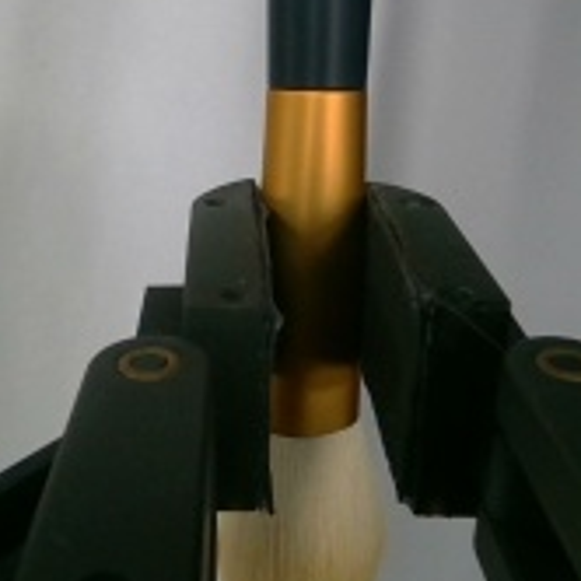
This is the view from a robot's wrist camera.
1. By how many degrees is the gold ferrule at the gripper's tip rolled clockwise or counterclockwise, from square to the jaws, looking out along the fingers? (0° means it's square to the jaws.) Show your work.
Ends: upper (315, 91); lower (320, 436)
Axis, lower to upper (right, down, forward): (-0.02, -0.95, -0.32)
Fingers: (-0.07, -0.36, 0.93)
Result: CCW by 2 deg
